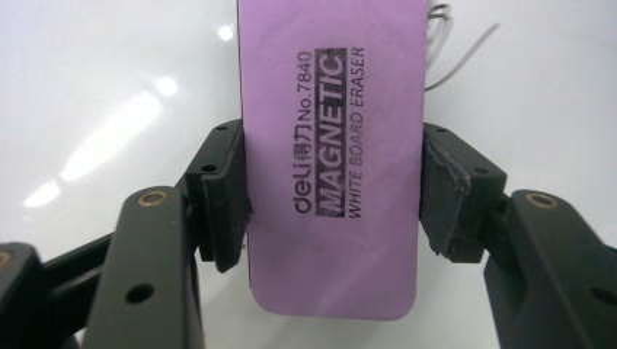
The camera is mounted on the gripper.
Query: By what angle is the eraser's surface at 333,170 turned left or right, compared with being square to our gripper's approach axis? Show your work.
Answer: Normal (right, down, forward): (-0.09, 0.18, -0.98)
Fingers: (0.00, -0.30, 0.95)
Result: left by 5 degrees
